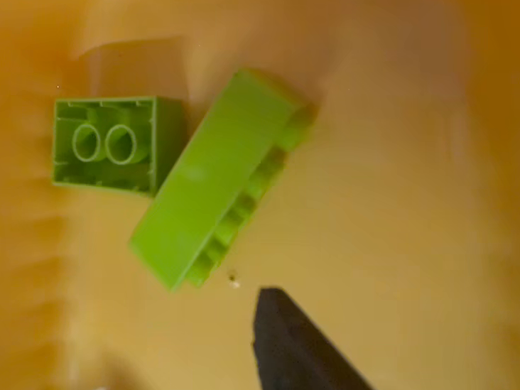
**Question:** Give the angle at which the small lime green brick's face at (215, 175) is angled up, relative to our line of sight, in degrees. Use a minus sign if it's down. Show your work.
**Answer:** Normal (right, down, forward): [-0.27, 0.12, -0.96]
Result: -5

